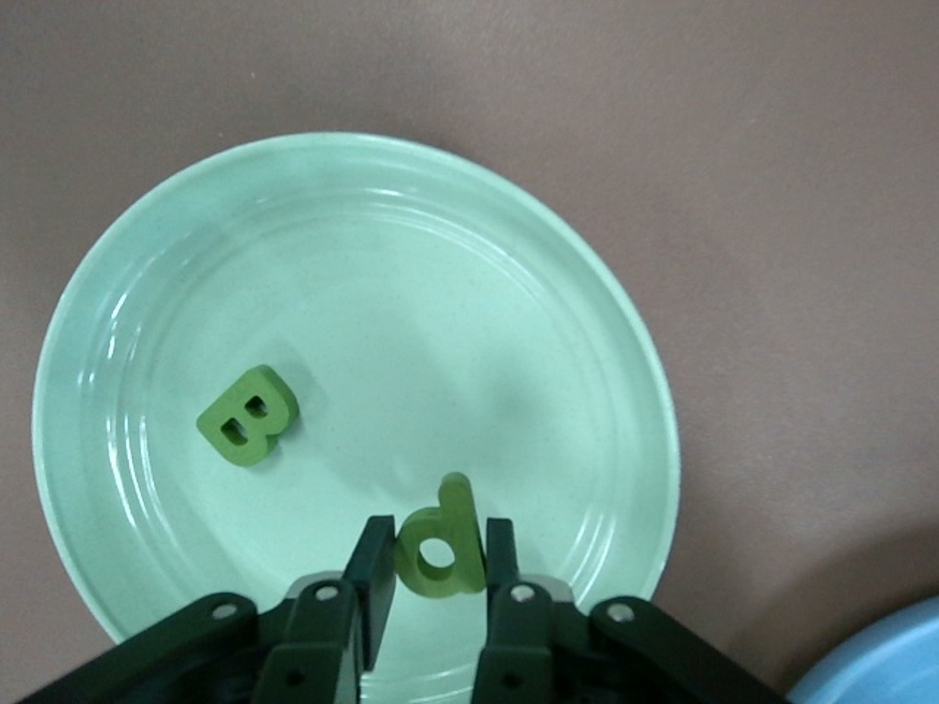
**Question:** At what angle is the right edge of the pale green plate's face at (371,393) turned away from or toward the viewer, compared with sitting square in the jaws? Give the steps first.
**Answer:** Normal (right, down, forward): x=-0.11, y=0.18, z=-0.98
Line between the fingertips: x=1.00, y=-0.02, z=-0.01
Result: 6 degrees toward

